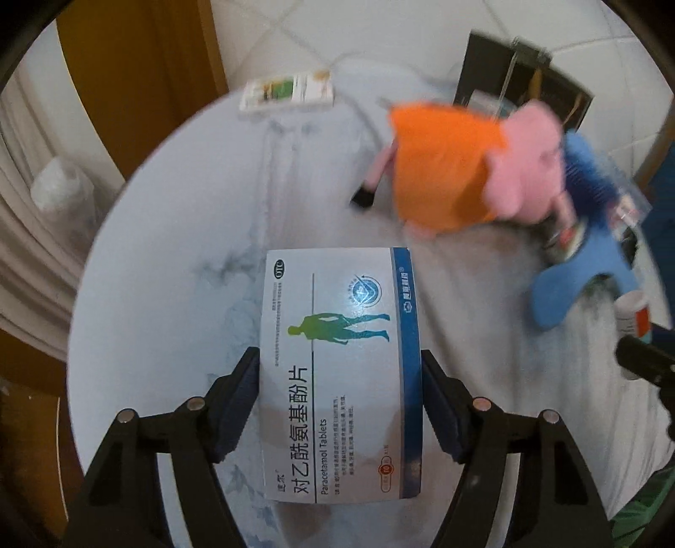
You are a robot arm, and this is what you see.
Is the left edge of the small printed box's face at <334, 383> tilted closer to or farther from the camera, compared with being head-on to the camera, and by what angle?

farther by 5°

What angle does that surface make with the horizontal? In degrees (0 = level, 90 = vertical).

9°

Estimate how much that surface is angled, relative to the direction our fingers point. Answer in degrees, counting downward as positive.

-35

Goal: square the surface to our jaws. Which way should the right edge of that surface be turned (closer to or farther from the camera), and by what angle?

turn it farther from the camera by 6°

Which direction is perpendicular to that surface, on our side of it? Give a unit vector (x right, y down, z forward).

(-0.08, -0.37, -0.92)

